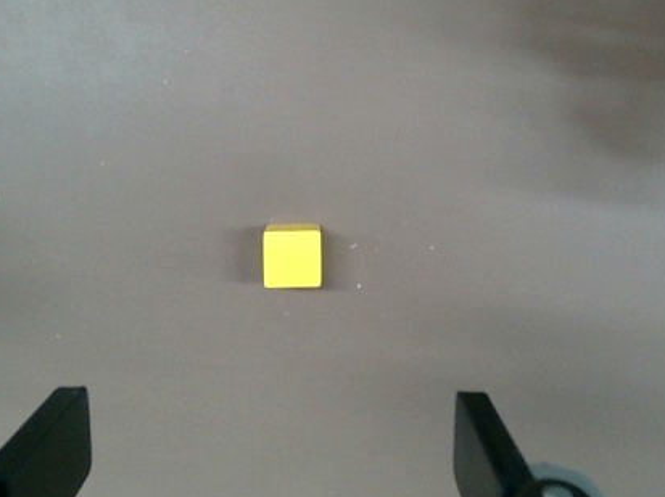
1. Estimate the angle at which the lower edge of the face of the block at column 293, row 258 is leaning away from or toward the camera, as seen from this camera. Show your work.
Normal (right, down, forward): x=0.04, y=0.08, z=-1.00
Result: Away by 6 degrees
